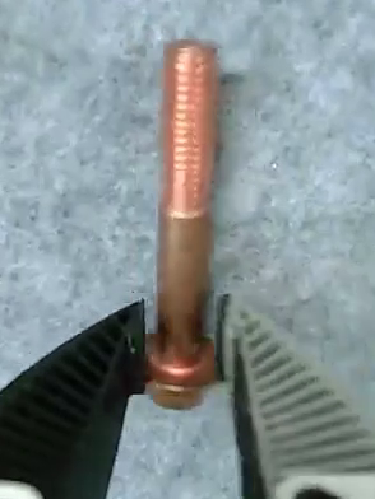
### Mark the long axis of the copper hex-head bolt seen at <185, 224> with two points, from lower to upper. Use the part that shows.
<179, 408> and <192, 41>

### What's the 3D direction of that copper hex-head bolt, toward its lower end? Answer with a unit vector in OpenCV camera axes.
[-0.03, 0.86, 0.51]

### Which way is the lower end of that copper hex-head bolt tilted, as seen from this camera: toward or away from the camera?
away

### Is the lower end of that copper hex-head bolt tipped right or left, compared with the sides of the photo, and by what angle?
left by 2°

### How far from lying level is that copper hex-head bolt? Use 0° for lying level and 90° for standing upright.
3°

